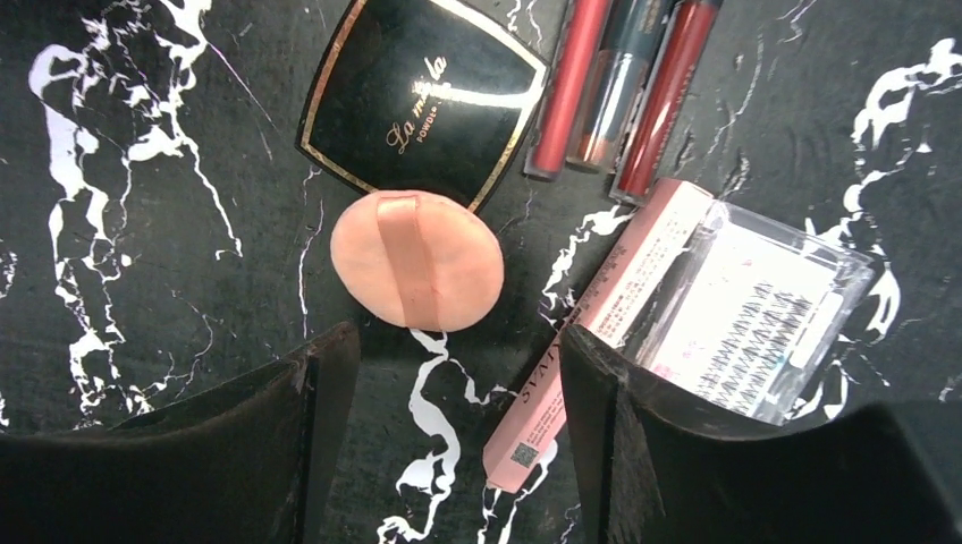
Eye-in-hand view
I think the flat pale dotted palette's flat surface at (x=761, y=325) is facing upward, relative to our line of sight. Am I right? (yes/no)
No.

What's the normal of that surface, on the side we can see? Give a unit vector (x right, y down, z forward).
x=0.01, y=0.27, z=-0.96

